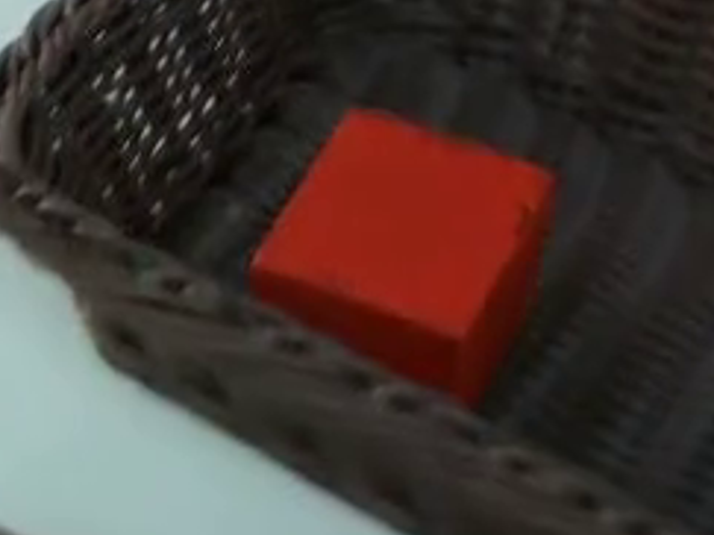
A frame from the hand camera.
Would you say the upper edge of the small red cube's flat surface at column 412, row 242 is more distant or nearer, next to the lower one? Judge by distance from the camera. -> More distant.
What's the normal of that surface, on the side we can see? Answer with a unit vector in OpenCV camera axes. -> [0.01, -0.64, -0.77]
